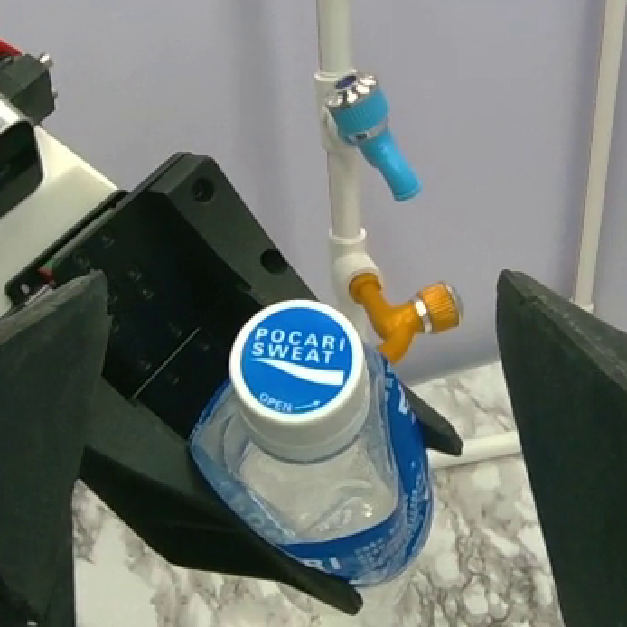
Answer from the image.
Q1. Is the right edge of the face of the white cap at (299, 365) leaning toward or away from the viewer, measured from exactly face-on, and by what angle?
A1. 6 deg toward.

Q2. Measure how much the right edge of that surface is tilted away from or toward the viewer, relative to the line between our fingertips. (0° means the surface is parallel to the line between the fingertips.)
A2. 3 deg toward.

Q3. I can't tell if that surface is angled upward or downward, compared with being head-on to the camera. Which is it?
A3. Up.

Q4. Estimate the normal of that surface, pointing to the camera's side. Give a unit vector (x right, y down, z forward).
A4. [-0.09, -0.38, -0.92]

